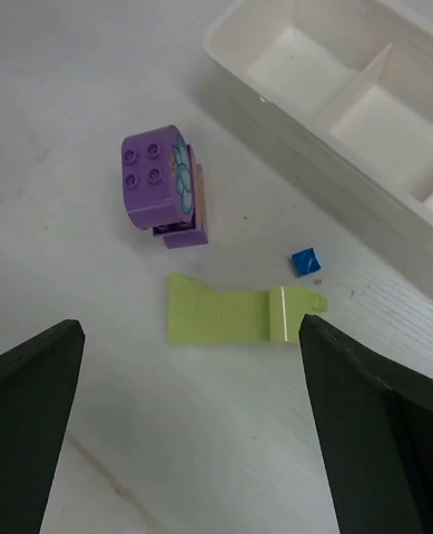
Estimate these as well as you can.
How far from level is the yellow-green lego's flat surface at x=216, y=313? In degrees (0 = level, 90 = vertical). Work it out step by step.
Normal (right, down, forward): (-0.40, -0.19, -0.90)
Up: (-0.17, -0.18, -0.97)
Result: 14 degrees.

